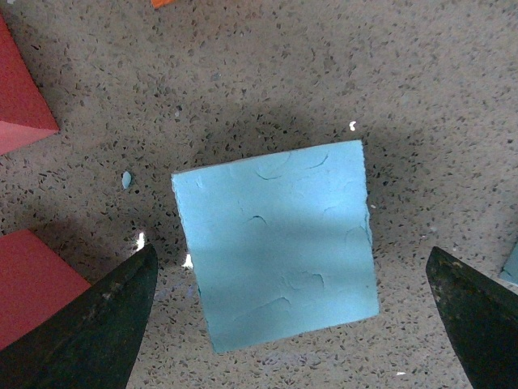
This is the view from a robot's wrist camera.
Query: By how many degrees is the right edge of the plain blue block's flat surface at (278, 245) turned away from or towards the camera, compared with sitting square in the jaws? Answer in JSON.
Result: {"direction": "away", "degrees": 7}
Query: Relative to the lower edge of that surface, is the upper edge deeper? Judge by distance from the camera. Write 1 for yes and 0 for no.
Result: 0
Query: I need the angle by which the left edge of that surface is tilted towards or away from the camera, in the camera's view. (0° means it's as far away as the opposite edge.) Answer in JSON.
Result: {"direction": "towards", "degrees": 12}
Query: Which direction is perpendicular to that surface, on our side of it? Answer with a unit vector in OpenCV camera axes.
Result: (0.14, 0.09, -0.99)
